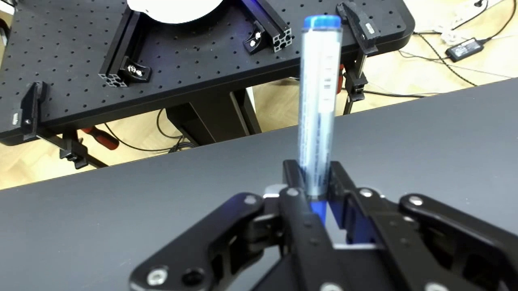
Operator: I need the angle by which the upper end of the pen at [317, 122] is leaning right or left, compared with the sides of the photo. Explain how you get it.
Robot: Ends: upper [321, 15]; lower [314, 222]
Result: right by 2 deg
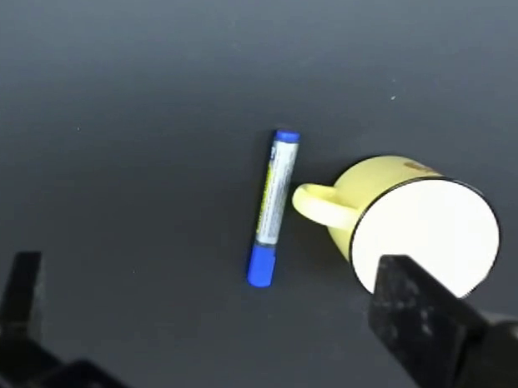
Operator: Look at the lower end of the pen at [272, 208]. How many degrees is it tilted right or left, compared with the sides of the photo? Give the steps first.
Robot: Ends: lower [256, 286]; upper [287, 130]
Result: left by 11 deg
